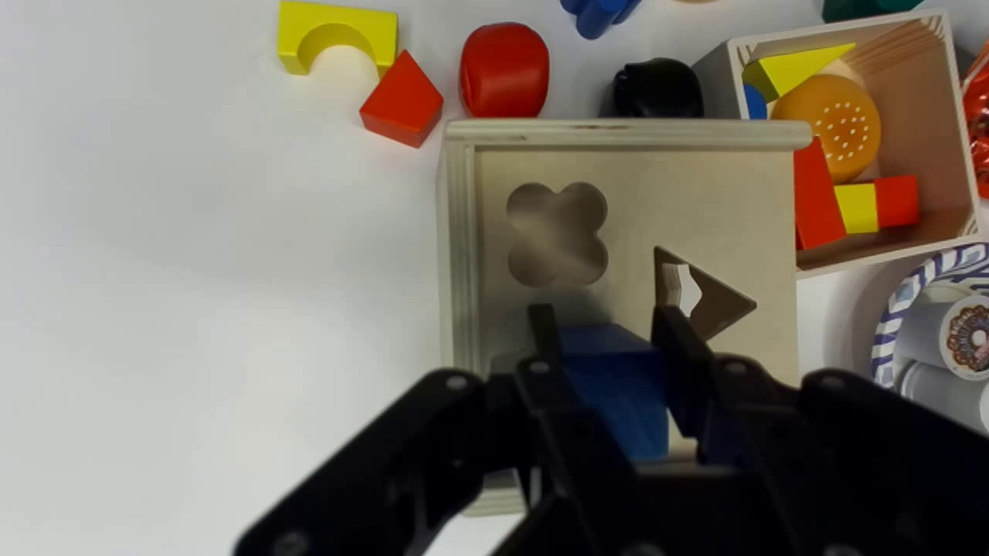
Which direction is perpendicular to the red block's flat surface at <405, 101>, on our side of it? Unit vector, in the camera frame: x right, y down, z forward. x=0.13, y=0.03, z=-0.99
